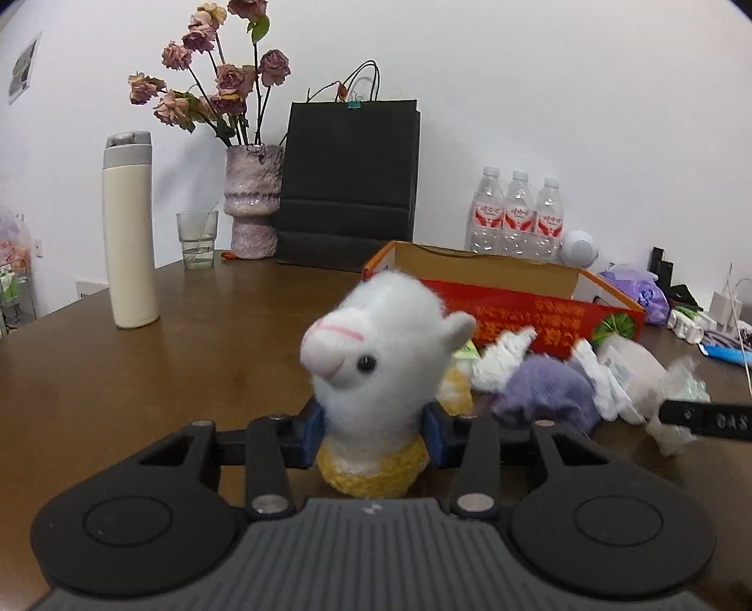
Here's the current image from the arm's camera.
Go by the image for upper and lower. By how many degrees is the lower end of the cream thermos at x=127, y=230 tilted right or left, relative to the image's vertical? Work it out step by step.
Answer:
Ends: lower x=136, y=328; upper x=132, y=131
Result: right by 1°
